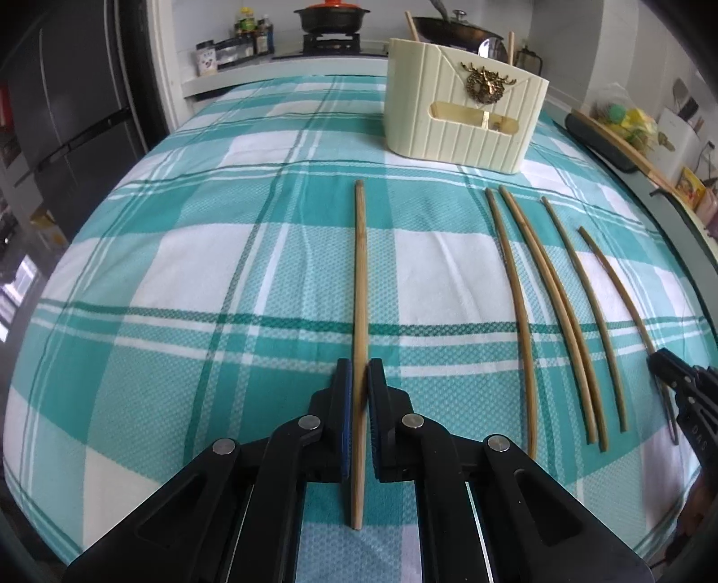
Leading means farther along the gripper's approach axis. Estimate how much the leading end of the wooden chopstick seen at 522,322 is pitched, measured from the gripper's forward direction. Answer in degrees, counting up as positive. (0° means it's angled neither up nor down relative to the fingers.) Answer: 40
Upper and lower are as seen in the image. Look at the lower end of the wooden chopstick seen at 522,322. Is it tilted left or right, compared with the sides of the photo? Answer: Right.
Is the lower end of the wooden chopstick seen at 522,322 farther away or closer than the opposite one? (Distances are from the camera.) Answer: Closer.
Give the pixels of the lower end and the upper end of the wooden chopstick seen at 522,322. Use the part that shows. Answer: 531,459 and 486,188
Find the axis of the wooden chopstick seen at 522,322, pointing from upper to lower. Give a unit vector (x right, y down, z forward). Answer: (-0.16, 0.79, -0.59)
